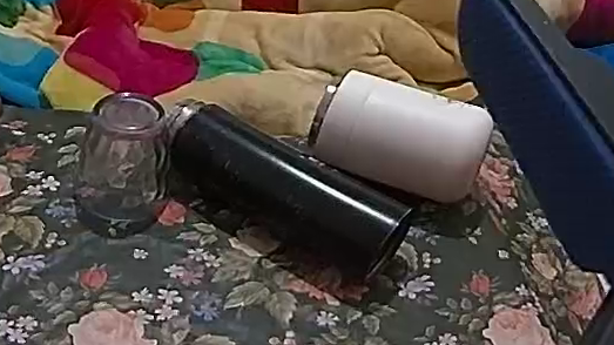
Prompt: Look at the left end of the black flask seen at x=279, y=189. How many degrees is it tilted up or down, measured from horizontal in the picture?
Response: up by 29 degrees

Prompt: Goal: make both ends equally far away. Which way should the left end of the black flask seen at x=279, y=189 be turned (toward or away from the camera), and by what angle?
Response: turn it toward the camera by 21 degrees

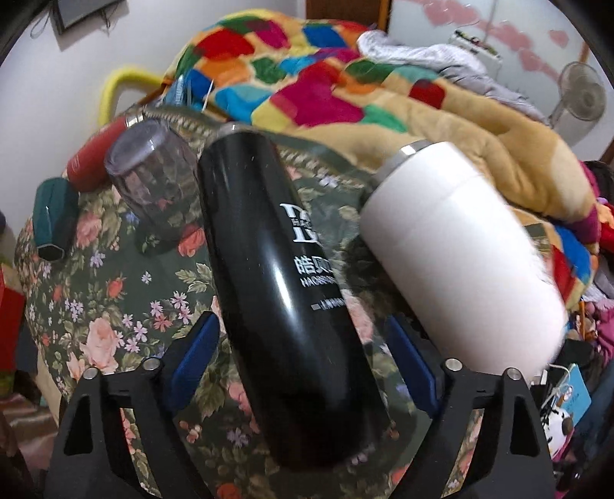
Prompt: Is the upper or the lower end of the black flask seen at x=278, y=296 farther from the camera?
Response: upper

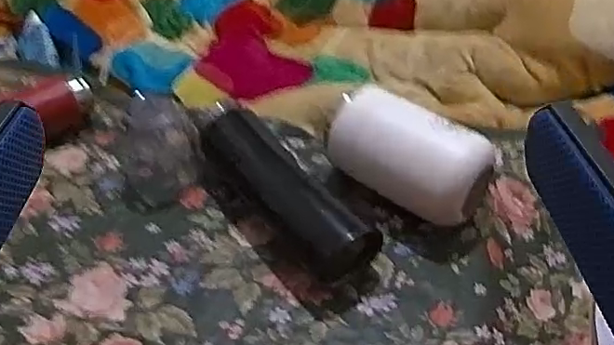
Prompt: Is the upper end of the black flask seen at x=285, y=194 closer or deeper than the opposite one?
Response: deeper

